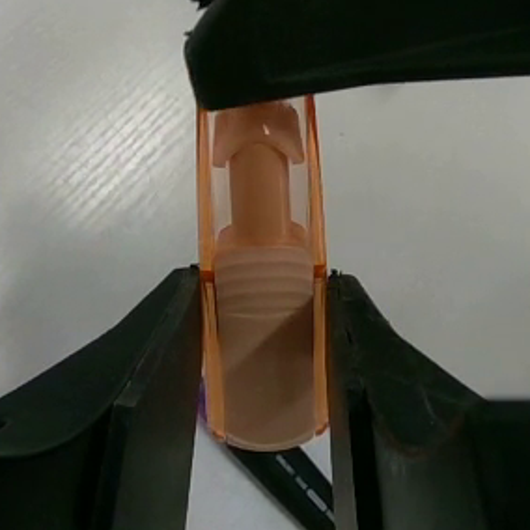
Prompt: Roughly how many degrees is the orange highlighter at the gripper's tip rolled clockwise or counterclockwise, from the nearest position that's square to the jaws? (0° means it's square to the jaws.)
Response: 0 deg.

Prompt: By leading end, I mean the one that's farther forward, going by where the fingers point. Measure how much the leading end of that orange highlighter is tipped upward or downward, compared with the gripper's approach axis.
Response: 58 deg up.

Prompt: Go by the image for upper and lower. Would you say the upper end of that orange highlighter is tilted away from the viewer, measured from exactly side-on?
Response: No.

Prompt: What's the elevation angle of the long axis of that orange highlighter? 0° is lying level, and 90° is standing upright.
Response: 29 deg.

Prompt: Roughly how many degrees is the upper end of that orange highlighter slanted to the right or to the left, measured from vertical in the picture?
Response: 1 deg left.

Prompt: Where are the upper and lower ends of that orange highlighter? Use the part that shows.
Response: 257,99 and 266,451

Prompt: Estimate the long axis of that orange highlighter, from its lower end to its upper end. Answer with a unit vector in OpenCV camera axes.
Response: (-0.02, -0.92, -0.39)

